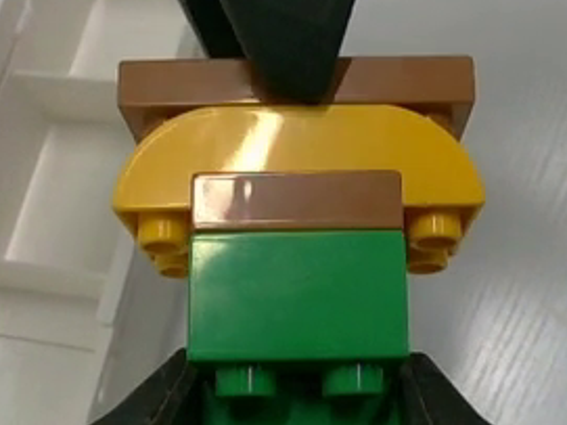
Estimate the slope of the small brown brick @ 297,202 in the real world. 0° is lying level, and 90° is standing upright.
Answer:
9 deg
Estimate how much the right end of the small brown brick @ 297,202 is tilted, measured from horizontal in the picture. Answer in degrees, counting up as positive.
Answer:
1
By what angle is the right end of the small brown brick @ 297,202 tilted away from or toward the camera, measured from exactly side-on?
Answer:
toward the camera by 3 deg
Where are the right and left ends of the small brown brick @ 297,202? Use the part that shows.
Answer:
402,199 and 192,204
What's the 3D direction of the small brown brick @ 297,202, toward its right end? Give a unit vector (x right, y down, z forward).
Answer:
x=1.00, y=-0.02, z=-0.07
